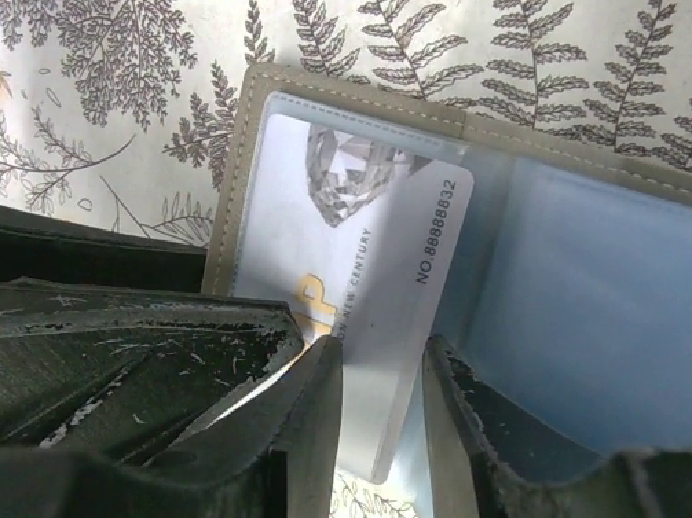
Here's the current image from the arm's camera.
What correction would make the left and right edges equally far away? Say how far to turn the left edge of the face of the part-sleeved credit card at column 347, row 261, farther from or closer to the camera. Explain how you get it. Normal (right, down, forward): x=-0.43, y=0.13, z=-0.89
Result: Turn it closer to the camera by 26 deg.
